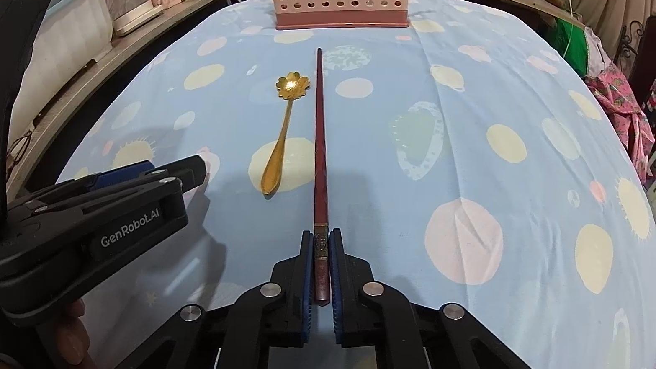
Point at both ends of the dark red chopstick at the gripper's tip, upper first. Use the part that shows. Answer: (319, 48) and (322, 305)
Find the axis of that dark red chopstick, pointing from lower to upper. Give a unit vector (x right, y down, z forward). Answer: (-0.03, -0.80, 0.61)
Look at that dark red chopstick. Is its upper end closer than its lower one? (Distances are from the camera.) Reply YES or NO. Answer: NO
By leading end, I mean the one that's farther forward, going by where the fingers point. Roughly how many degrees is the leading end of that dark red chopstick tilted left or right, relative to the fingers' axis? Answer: Left by 1°
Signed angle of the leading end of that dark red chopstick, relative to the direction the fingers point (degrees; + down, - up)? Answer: -36
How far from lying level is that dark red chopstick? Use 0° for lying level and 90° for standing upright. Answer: 2°
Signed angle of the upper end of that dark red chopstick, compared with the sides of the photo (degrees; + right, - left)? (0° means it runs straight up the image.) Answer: -1
